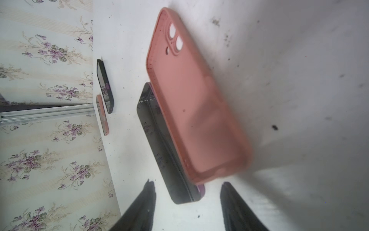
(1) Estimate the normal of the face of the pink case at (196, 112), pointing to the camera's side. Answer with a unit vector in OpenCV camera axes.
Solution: x=-0.75, y=0.16, z=-0.64
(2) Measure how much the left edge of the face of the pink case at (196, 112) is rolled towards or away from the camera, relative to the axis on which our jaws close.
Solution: away from the camera by 48 degrees
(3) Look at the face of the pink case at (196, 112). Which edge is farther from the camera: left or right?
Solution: the left edge
